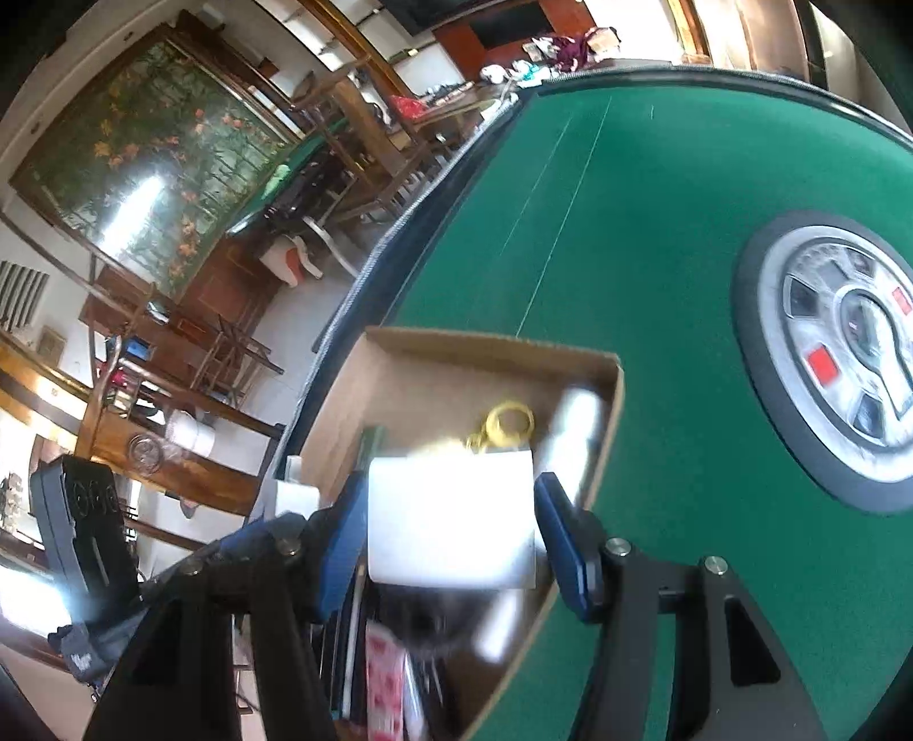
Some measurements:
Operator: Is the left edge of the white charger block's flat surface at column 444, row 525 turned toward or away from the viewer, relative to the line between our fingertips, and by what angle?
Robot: Away from the viewer by 10 degrees
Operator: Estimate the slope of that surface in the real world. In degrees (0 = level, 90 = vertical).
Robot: 21 degrees
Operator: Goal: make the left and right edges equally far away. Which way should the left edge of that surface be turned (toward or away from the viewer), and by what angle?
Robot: Turn it toward the viewer by 11 degrees
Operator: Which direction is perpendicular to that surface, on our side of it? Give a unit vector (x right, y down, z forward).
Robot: x=-0.17, y=-0.41, z=-0.90
